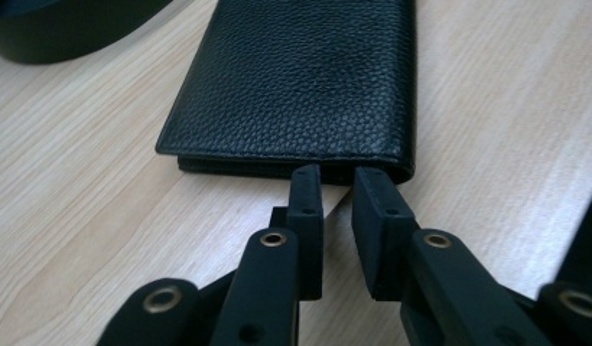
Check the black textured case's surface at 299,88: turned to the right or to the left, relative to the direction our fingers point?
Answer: to the left
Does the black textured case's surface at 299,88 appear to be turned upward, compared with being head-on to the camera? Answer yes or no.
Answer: yes
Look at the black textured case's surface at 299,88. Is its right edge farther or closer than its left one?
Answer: closer
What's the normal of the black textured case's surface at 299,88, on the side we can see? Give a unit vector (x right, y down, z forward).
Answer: (-0.23, -0.43, -0.87)
